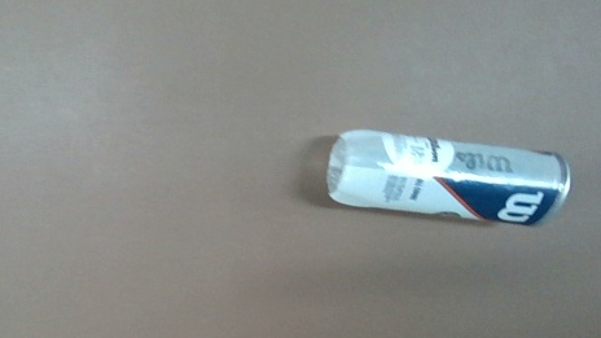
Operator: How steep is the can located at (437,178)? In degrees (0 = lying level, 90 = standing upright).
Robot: 1 degree
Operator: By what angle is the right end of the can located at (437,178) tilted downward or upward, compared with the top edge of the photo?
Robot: 7 degrees down
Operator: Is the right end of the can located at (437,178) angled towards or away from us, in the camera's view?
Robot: away
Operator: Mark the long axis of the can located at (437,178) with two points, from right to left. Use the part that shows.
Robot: (567,193) and (328,165)
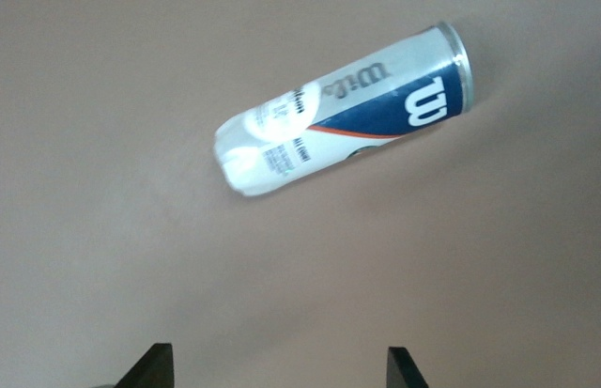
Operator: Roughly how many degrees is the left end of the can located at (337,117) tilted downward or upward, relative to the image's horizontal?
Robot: 26 degrees down
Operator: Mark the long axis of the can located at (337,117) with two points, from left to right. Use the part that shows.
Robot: (224,172) and (467,55)
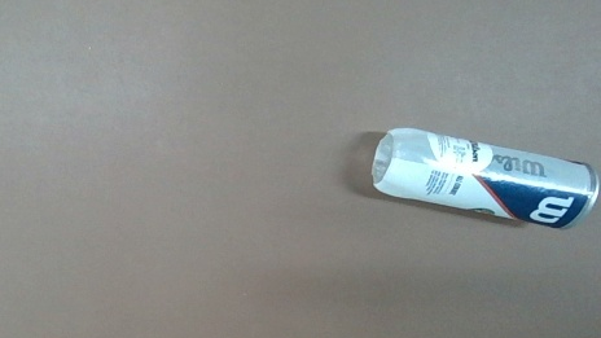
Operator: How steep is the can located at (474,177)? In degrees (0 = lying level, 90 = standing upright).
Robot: 1 degree
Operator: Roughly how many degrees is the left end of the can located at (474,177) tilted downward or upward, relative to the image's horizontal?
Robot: 13 degrees up
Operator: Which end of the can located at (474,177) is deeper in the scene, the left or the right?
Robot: right
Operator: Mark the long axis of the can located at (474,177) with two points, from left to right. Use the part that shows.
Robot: (375,154) and (593,204)
